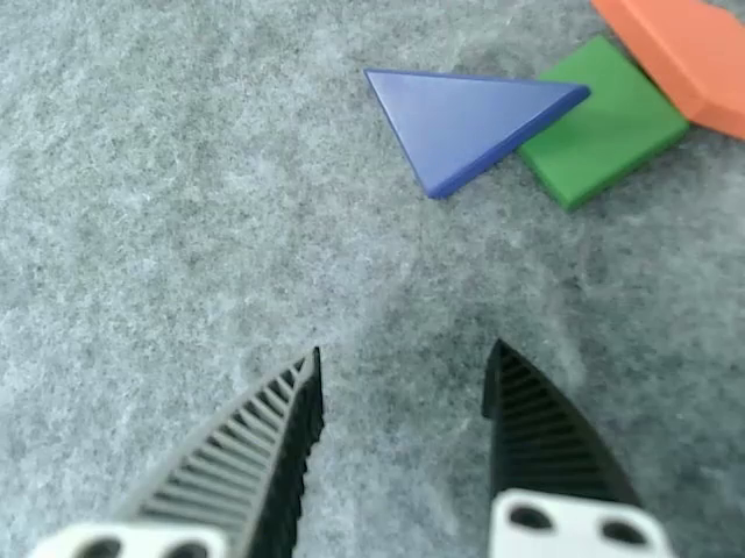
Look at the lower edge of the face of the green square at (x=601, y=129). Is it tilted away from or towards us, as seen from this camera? towards
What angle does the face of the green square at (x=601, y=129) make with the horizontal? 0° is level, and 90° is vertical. 3 deg
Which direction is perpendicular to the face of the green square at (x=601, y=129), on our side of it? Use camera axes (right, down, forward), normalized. [-0.30, -0.22, -0.93]
